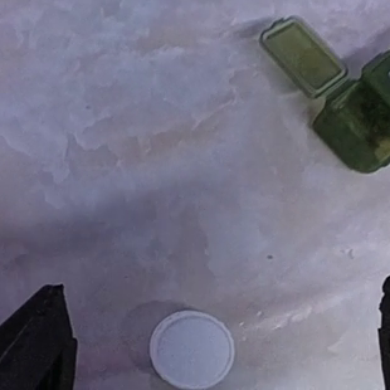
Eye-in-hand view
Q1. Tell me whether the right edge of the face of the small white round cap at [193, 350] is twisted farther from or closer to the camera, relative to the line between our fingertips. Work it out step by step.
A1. Normal (right, down, forward): x=0.14, y=-0.36, z=-0.92
Line between the fingertips: x=1.00, y=-0.01, z=-0.07
Result: Farther from the camera

